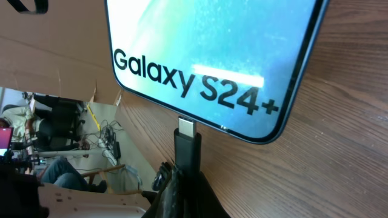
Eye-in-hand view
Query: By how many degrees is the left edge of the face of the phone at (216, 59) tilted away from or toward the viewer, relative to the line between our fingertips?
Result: 31 deg away
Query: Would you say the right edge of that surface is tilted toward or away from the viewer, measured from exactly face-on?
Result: toward
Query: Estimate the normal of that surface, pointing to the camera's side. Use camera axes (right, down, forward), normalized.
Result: (-0.52, 0.32, -0.79)
